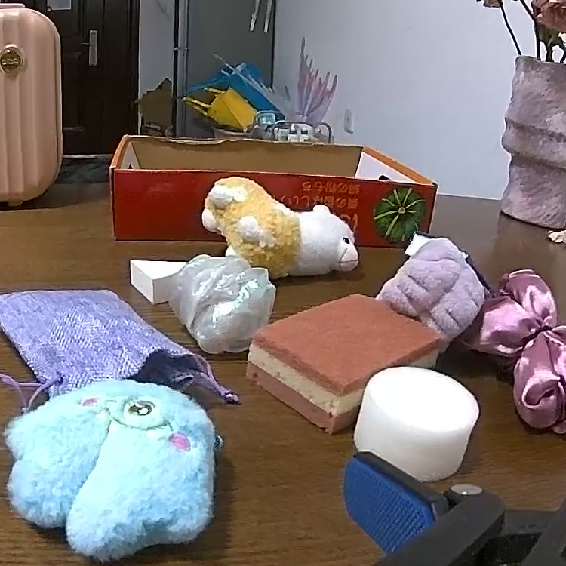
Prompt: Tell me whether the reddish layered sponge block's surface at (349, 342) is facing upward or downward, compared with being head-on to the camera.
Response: up

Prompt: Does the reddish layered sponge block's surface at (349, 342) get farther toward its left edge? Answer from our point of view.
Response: nope

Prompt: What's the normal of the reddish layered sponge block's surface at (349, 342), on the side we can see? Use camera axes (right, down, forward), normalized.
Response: (0.10, -0.91, -0.39)

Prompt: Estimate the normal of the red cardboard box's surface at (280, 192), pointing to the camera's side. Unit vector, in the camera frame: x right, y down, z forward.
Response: (0.20, 0.44, -0.88)

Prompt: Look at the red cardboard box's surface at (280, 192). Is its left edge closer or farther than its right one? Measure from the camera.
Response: closer

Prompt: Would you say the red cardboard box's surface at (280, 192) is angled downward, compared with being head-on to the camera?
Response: yep

